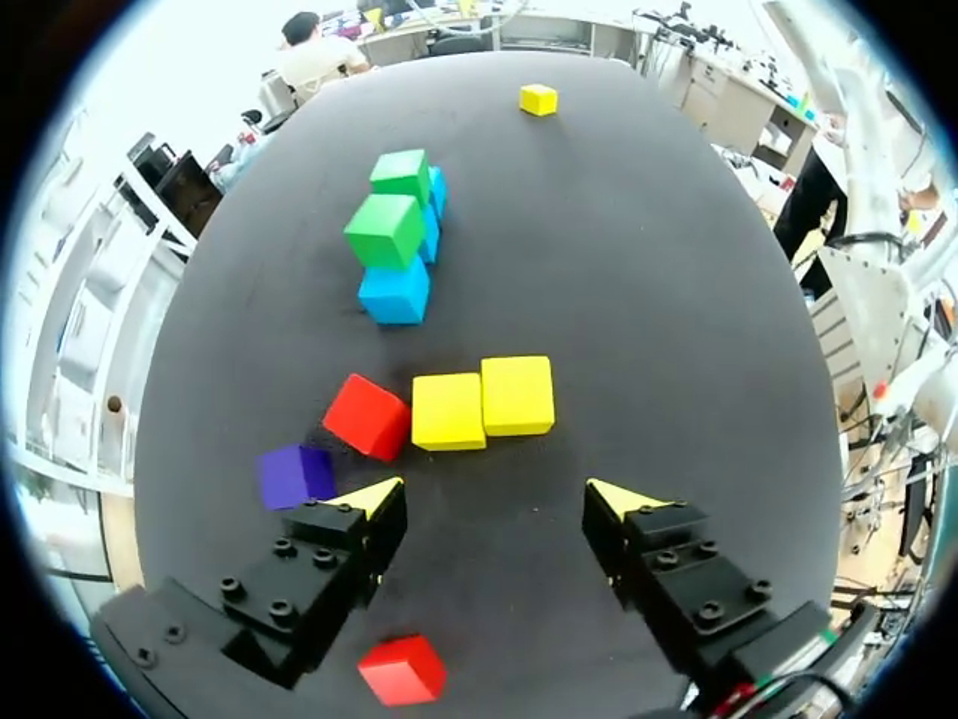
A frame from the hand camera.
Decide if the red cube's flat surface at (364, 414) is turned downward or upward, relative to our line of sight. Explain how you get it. Normal (right, down, forward): x=-0.06, y=-0.39, z=-0.92
Result: Up
